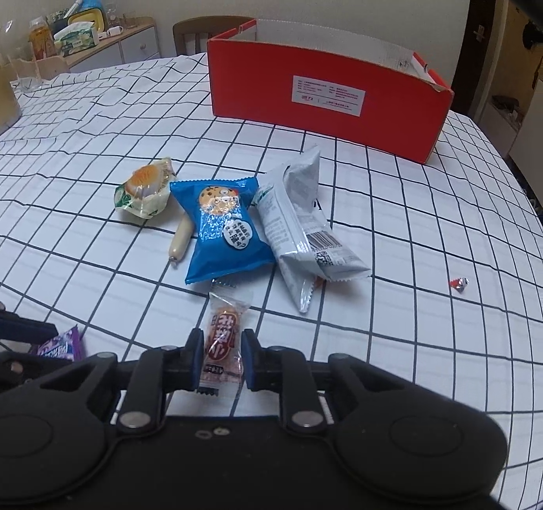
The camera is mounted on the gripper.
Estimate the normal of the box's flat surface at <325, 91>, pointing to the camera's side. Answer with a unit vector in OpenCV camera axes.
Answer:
(-0.26, 0.81, -0.53)
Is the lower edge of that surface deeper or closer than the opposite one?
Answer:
Deeper
